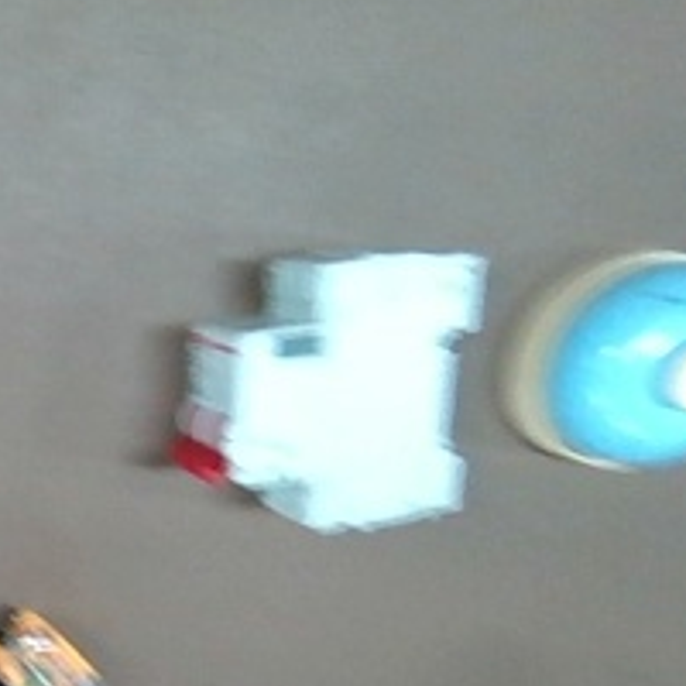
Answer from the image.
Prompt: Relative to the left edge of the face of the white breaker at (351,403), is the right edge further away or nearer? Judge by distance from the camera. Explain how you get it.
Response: Normal (right, down, forward): [0.45, 0.13, -0.89]
Result: further away

